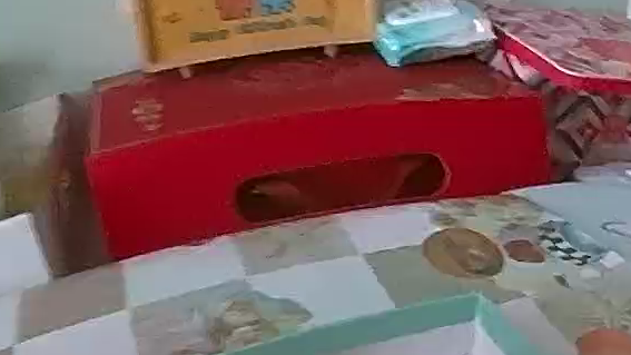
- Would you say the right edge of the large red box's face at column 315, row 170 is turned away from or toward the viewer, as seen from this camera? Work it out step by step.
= Normal (right, down, forward): (0.23, -0.01, -0.97)
Result: away
